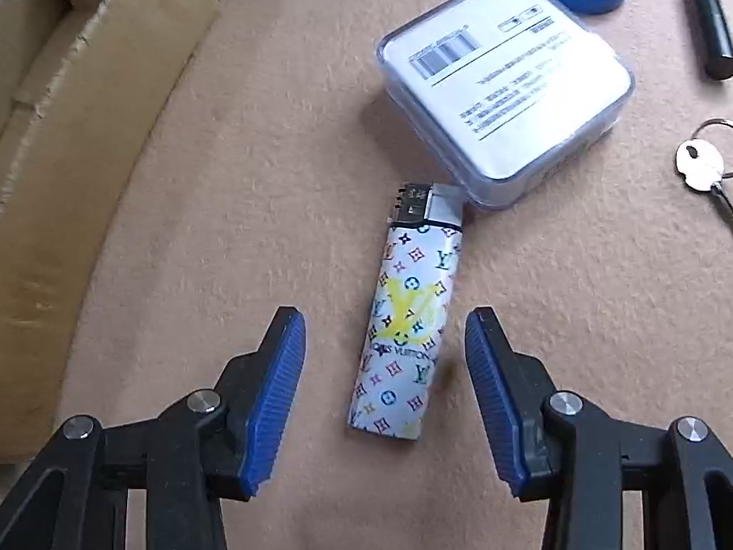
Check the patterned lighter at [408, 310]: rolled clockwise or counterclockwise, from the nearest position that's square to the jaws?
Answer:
Clockwise.
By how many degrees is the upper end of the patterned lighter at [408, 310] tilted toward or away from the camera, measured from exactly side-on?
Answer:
2° away from the camera.
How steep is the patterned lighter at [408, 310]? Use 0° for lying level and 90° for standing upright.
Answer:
2°.
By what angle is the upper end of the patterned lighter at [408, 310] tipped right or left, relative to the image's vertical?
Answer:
10° right.
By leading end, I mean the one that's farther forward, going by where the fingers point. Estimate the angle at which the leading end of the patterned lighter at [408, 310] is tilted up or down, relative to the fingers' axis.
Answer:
60° up.
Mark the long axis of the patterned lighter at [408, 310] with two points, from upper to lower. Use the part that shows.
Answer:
[428, 182] and [384, 437]
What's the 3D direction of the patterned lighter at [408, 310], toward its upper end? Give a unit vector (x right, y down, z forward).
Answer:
[0.18, -0.98, 0.09]
